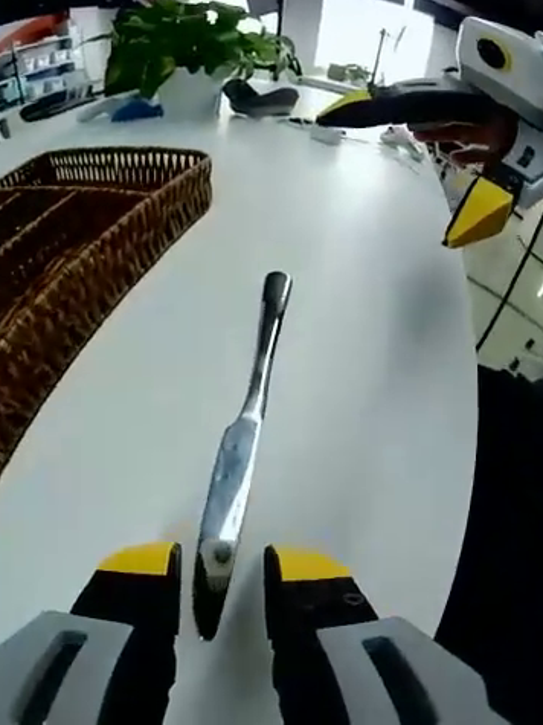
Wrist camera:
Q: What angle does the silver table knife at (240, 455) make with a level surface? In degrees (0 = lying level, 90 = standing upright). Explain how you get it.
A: Ends: upper (281, 272); lower (192, 635)
Axis, lower to upper (right, down, forward): [0.16, -0.78, 0.61]
Up: [0.15, -0.56, -0.81]
Result: 2°
